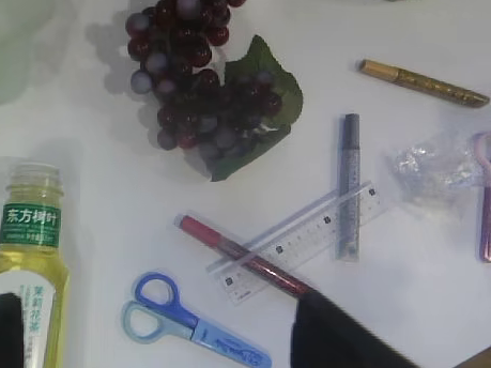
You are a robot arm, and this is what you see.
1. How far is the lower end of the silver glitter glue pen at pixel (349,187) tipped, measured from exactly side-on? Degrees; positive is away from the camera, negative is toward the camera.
-16
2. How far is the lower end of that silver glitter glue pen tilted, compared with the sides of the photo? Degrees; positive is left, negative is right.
1
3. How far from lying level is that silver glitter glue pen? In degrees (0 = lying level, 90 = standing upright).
1°
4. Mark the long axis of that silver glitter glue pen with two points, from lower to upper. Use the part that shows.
(348,260) and (350,113)
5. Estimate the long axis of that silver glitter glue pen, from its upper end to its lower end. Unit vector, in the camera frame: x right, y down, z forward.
x=-0.06, y=0.96, z=-0.27
